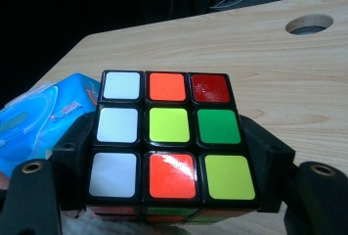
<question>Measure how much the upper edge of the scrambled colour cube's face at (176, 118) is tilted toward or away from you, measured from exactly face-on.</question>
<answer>34° away</answer>
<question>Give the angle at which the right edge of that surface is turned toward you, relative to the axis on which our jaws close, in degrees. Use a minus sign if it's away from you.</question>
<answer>1</answer>
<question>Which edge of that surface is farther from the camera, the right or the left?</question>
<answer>Right</answer>
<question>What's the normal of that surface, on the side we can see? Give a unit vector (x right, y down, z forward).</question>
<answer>[0.11, -0.55, -0.82]</answer>
